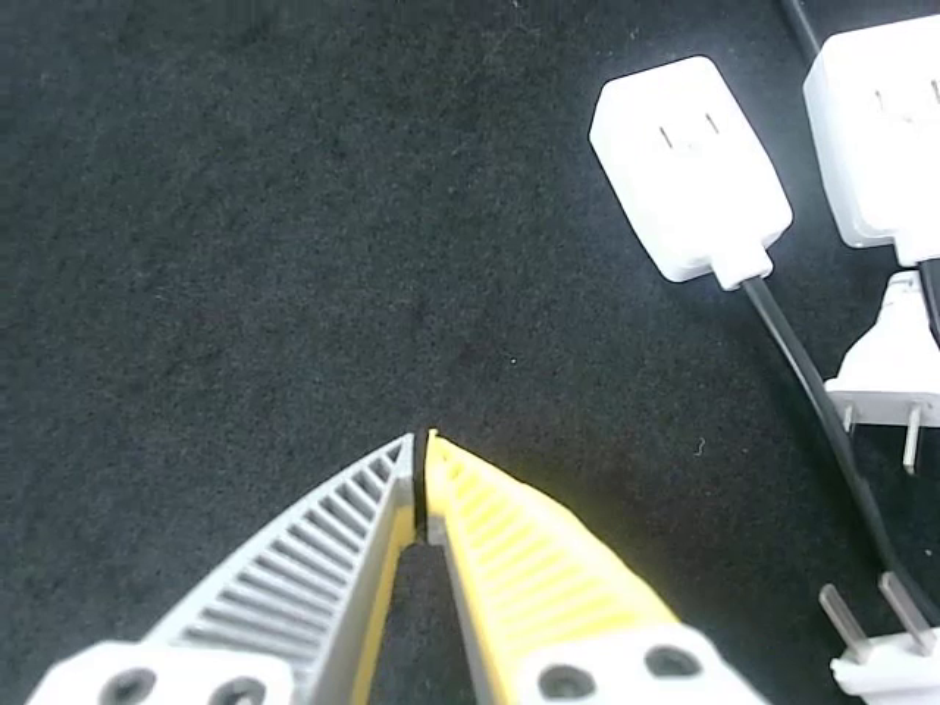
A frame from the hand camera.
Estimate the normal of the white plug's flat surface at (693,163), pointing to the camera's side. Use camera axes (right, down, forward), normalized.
x=0.04, y=-0.19, z=-0.98

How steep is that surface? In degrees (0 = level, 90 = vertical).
5°

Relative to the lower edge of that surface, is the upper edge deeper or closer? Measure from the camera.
deeper

